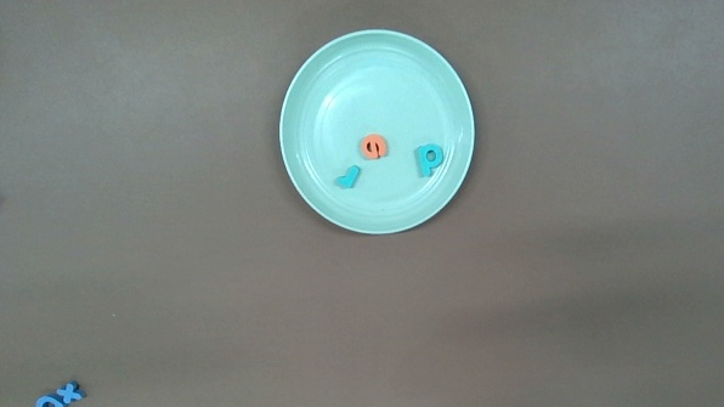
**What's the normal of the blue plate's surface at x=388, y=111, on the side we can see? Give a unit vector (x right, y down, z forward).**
(-0.04, 0.14, -0.99)

